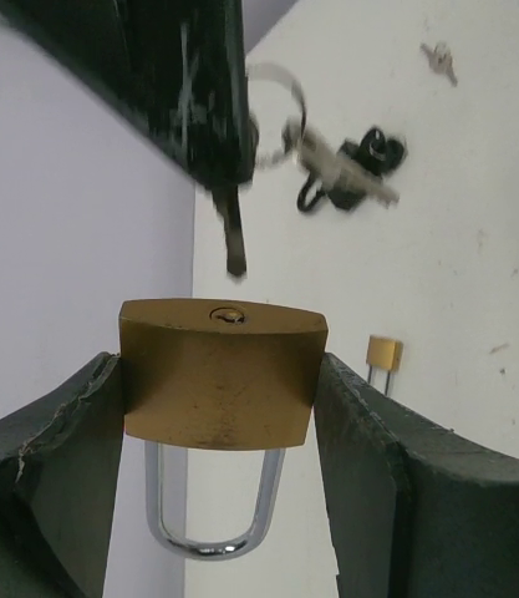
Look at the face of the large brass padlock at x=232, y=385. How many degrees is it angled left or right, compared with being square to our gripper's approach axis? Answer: 0°.
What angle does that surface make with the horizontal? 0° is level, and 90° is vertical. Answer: 68°.
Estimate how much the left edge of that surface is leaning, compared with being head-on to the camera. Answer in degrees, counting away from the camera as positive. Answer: 0
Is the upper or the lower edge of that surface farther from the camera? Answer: The lower edge.
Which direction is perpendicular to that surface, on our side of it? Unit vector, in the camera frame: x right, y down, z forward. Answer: (0.05, 0.50, -0.86)
